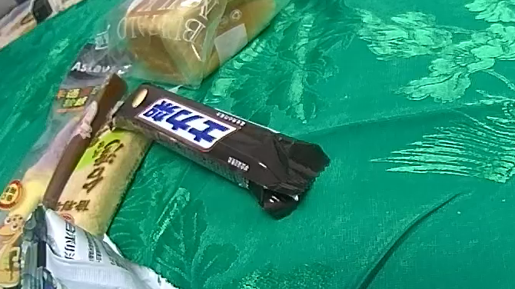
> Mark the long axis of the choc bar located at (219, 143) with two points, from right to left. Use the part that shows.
(315, 189) and (126, 96)
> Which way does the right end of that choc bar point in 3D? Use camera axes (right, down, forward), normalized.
[0.77, 0.35, -0.53]
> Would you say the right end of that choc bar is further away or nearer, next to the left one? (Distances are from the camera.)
nearer
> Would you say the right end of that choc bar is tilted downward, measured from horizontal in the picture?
yes
